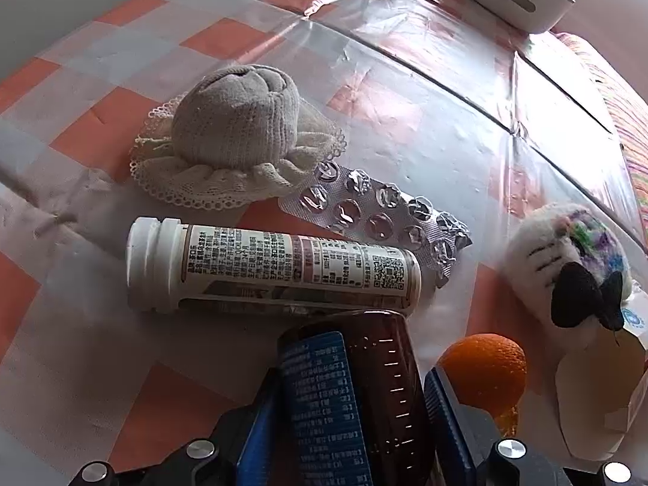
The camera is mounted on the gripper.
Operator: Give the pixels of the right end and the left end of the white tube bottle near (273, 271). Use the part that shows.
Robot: (422, 285) and (125, 259)
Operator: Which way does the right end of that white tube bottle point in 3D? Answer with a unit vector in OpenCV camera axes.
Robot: x=0.95, y=0.12, z=0.29
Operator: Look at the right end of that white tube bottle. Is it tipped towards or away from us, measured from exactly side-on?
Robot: Away
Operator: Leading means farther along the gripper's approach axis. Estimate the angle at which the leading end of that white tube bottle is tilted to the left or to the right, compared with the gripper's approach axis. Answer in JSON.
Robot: {"direction": "right", "degrees": 70}
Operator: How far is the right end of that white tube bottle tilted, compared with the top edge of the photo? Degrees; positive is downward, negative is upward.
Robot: 5
